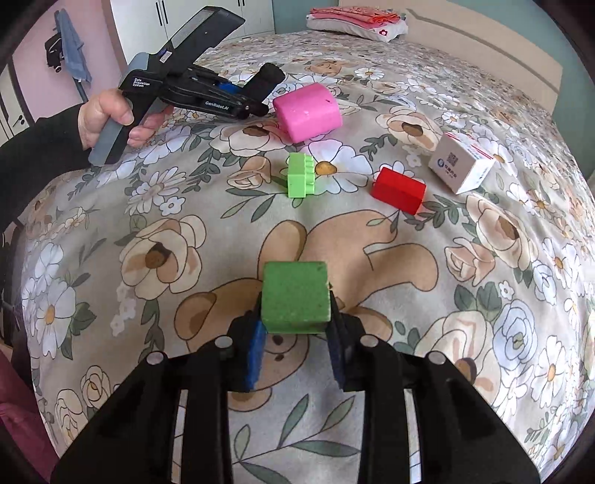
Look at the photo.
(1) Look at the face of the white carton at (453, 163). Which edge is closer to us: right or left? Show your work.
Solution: Normal (right, down, forward): [-0.92, 0.25, -0.30]
Result: the right edge
